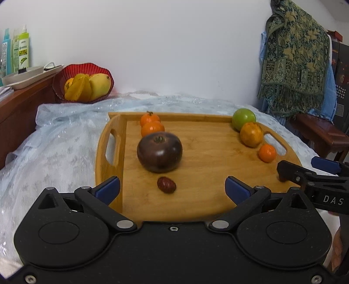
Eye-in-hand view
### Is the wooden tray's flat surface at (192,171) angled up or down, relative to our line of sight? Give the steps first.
Normal (right, down, forward): (0.13, -0.81, -0.57)
Result: up

